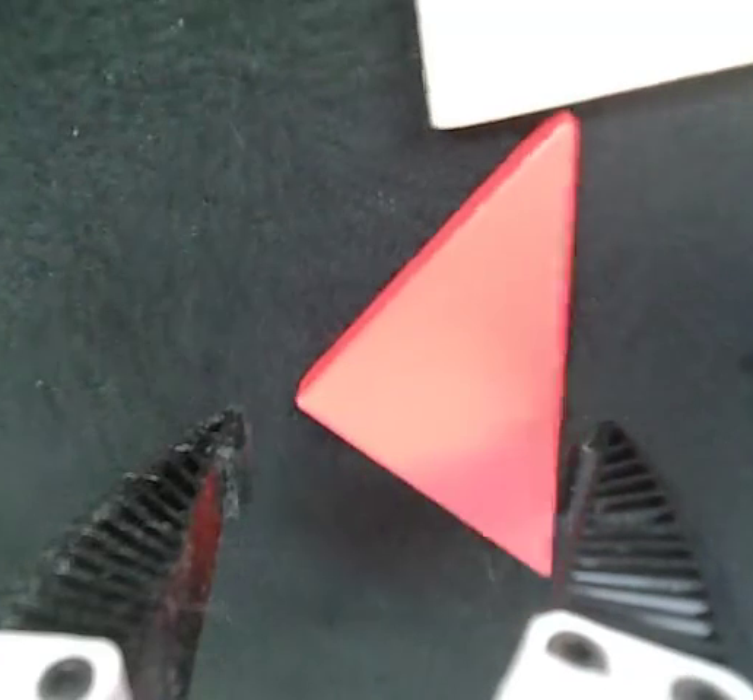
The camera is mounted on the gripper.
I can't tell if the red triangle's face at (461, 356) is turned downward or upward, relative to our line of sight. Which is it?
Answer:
Down
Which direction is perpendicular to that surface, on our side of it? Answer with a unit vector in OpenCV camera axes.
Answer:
(0.01, 0.46, -0.89)
